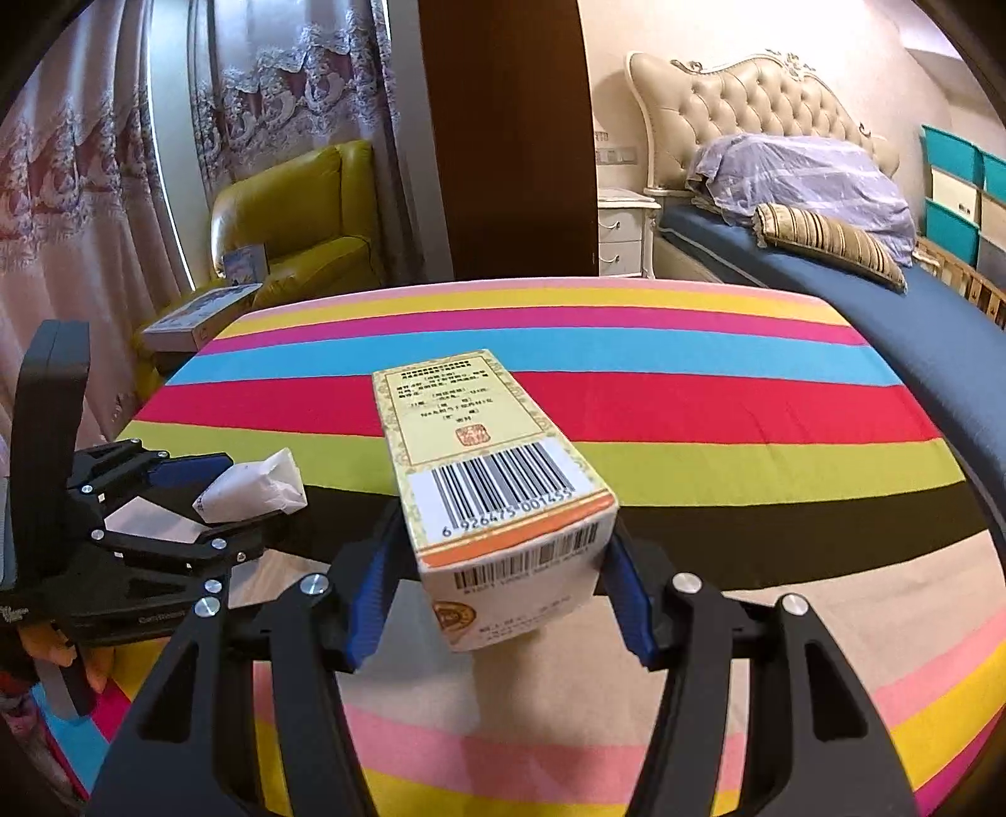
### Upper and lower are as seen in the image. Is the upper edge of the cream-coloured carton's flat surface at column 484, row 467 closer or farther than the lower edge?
farther

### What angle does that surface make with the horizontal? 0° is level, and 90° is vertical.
6°

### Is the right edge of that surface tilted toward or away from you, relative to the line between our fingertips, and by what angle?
2° toward

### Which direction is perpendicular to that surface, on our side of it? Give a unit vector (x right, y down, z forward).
x=-0.03, y=-0.81, z=-0.58

